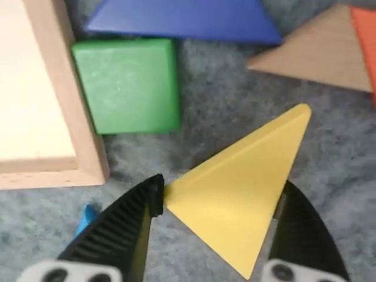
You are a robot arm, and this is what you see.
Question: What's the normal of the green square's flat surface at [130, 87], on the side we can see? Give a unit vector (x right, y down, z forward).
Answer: x=-0.06, y=0.50, z=-0.86

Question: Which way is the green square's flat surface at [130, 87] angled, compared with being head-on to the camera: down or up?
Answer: down

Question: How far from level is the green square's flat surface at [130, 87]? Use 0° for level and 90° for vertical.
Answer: 2°

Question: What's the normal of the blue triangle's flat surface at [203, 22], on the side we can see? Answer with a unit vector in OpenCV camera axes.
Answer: x=-0.03, y=0.52, z=-0.85

